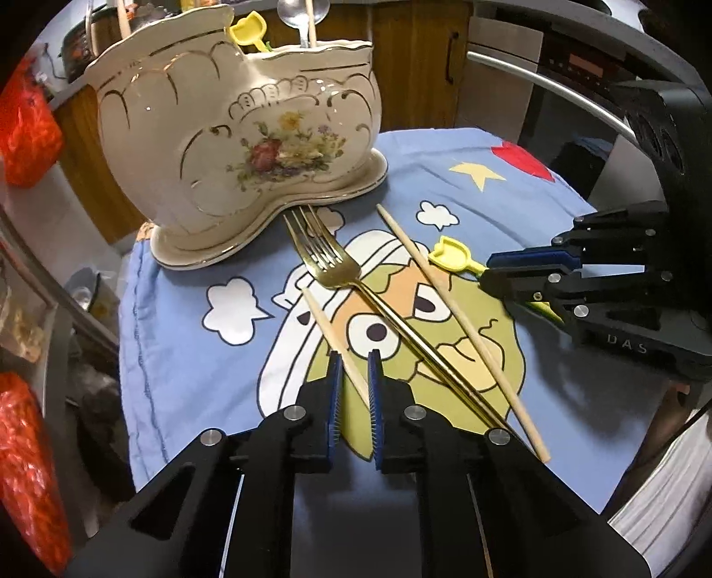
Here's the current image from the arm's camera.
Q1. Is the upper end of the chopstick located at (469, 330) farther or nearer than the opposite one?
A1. Farther

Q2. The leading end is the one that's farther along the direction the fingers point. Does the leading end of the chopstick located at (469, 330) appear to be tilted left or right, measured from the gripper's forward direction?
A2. Left

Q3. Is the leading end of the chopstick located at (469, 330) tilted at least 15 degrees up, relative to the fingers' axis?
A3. Yes

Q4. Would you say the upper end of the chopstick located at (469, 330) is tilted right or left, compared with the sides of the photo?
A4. Left

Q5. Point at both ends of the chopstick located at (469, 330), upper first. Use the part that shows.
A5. (376, 204) and (546, 462)

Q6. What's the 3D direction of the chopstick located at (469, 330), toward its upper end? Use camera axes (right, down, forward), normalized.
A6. [-0.39, -0.74, 0.55]

